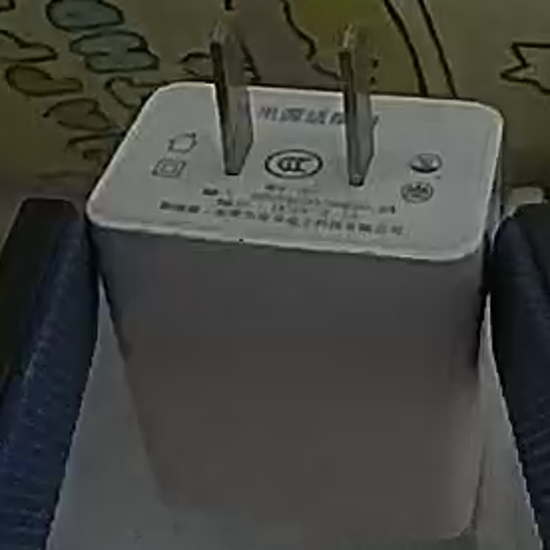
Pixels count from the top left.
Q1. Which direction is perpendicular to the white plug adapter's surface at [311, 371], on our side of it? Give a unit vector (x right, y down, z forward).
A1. [-0.18, 0.69, -0.71]

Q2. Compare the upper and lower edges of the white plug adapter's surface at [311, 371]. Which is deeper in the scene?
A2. lower

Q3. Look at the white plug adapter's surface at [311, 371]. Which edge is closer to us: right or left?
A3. right

